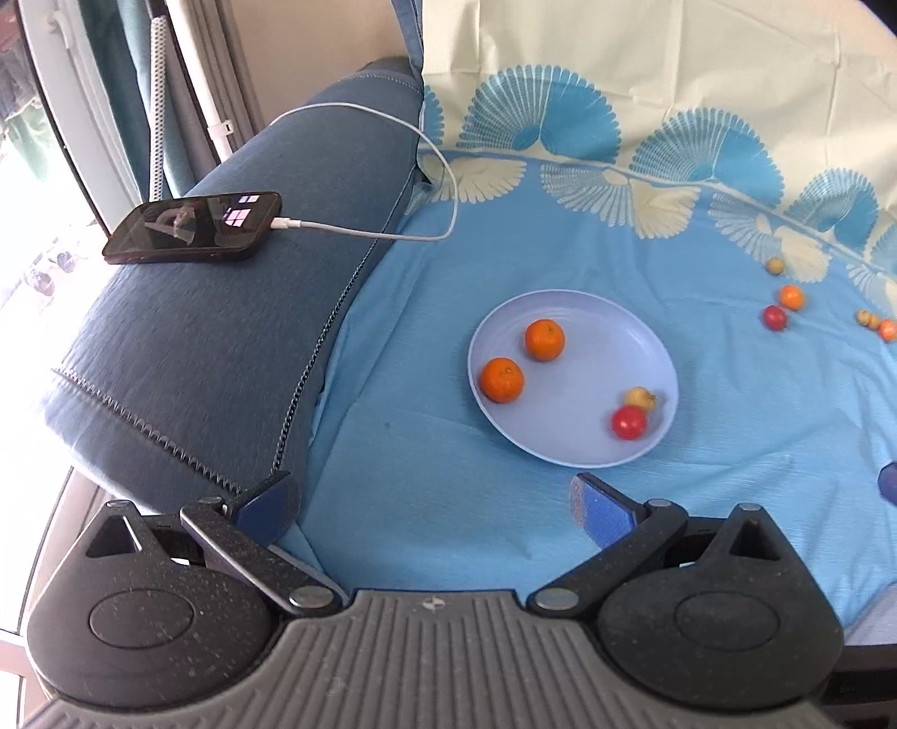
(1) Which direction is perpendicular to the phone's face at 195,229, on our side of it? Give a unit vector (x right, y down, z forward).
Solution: (0.10, -0.55, -0.83)
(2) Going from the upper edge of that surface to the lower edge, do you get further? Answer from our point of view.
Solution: No
